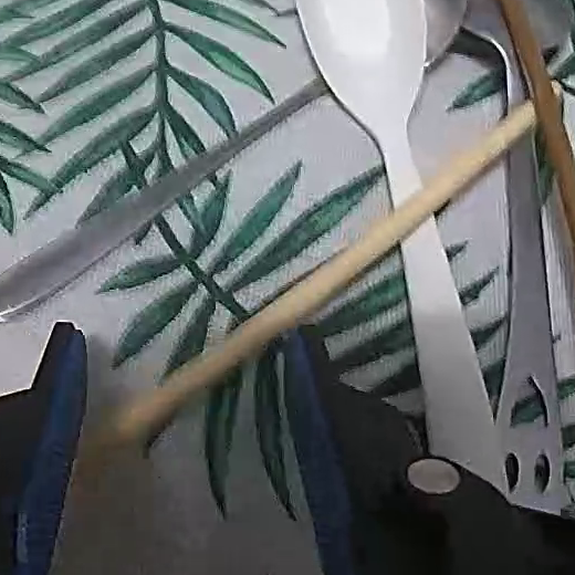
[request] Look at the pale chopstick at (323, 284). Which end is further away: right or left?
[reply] the right end
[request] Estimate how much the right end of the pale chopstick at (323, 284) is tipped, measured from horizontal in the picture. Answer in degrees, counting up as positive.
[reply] 38
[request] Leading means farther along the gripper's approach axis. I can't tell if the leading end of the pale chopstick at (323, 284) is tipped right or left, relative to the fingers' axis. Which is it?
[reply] right
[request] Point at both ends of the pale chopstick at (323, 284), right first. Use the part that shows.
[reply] (532, 109) and (102, 444)
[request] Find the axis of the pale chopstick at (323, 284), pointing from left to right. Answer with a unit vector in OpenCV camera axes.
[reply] [0.77, -0.58, 0.28]
